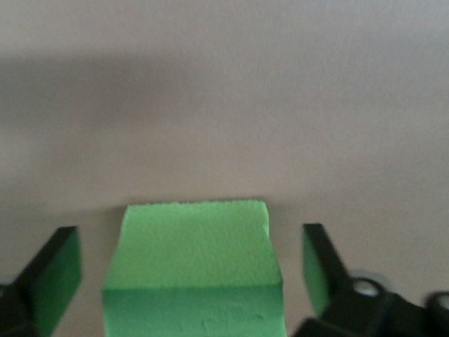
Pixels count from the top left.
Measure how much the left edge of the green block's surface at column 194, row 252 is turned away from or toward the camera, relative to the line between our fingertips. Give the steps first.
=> Normal (right, down, forward): [-0.02, -0.88, -0.47]
Line between the fingertips: [1.00, -0.02, 0.02]
Result: 0°
